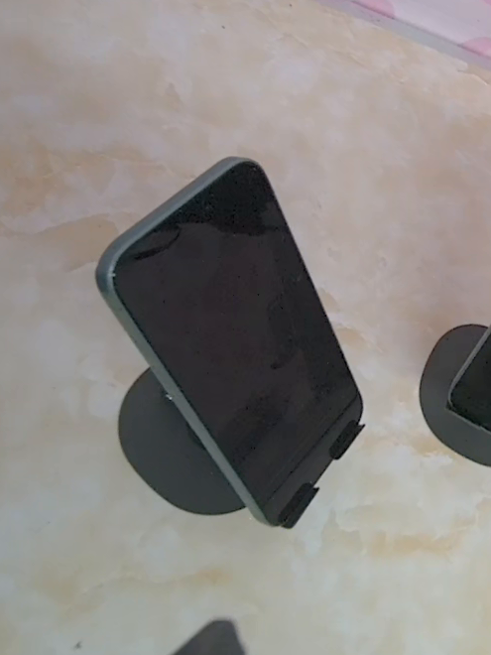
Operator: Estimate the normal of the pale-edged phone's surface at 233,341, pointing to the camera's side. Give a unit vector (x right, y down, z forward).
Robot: [0.67, 0.21, -0.71]
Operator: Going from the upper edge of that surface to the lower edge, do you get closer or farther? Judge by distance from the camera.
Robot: Farther
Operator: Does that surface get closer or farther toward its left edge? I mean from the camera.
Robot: Closer
